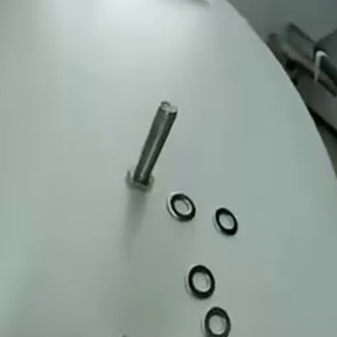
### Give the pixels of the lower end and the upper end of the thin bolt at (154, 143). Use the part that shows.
(137, 185) and (169, 102)

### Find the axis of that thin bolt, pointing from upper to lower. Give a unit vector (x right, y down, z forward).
(-0.34, 0.62, 0.70)

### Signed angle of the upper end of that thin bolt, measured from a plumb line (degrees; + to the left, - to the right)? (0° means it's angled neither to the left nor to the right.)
1

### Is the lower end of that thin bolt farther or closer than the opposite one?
Farther.

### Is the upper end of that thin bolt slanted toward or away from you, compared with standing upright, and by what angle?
0°.

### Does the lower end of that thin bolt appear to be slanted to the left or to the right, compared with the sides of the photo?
To the left.

